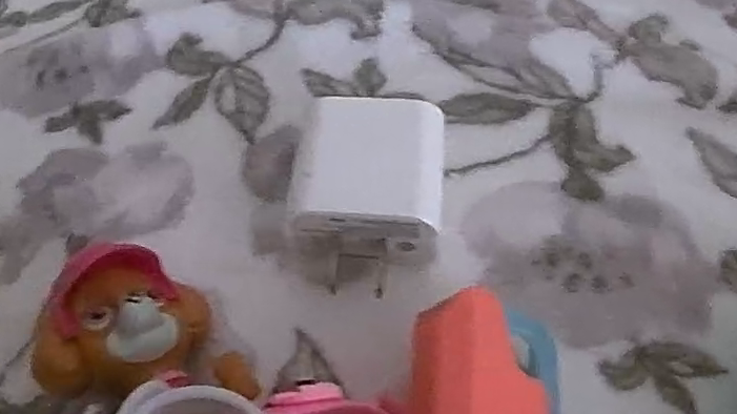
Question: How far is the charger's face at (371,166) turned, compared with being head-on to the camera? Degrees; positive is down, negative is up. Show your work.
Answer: Normal (right, down, forward): [-0.03, -0.56, -0.82]
Result: -38

